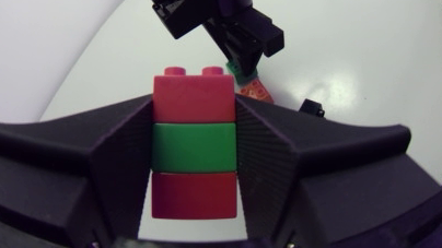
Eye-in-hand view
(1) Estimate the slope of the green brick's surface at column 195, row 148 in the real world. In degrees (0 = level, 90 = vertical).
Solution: 46°
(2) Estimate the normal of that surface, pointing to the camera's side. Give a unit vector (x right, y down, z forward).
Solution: [0.14, 0.04, -0.99]
